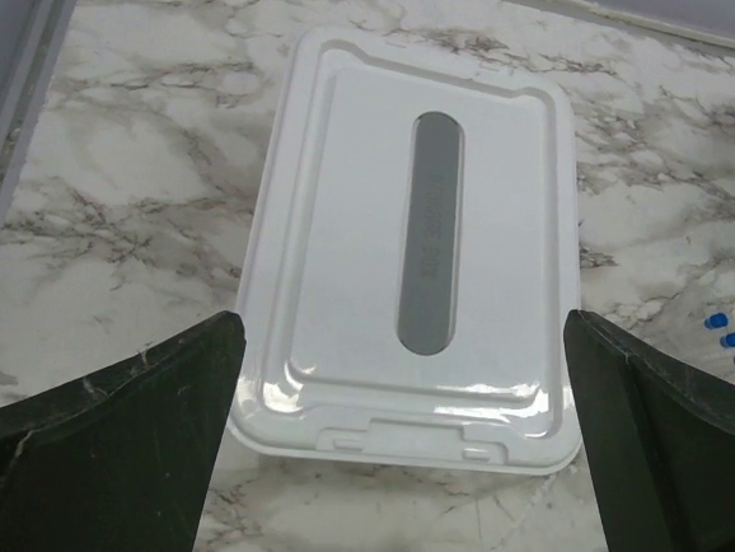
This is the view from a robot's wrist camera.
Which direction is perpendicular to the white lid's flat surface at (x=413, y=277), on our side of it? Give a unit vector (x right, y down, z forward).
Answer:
[0.15, -0.30, -0.94]
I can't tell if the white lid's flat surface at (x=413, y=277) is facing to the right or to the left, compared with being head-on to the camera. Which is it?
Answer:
to the right
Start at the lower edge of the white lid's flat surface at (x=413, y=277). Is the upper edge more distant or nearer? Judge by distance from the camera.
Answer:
more distant
